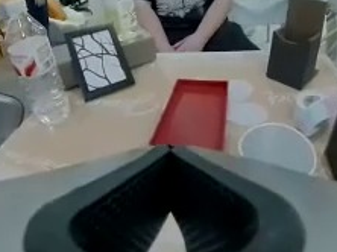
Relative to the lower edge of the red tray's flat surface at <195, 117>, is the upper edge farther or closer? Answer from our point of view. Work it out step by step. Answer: Normal (right, down, forward): x=-0.12, y=-0.71, z=-0.69
Result: farther
